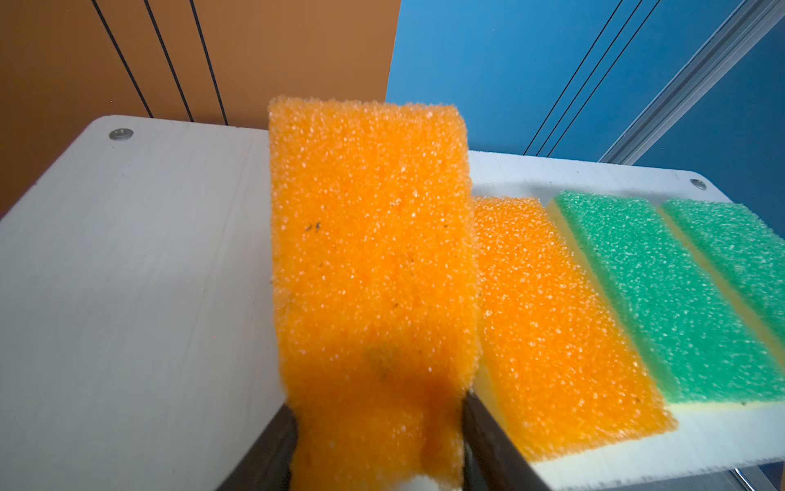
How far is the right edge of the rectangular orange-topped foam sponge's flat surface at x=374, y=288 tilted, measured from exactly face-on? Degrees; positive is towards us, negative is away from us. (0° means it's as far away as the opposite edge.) -6
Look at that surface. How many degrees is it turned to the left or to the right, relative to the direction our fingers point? 8 deg to the right
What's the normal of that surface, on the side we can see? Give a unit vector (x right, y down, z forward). x=0.16, y=-0.12, z=-0.98
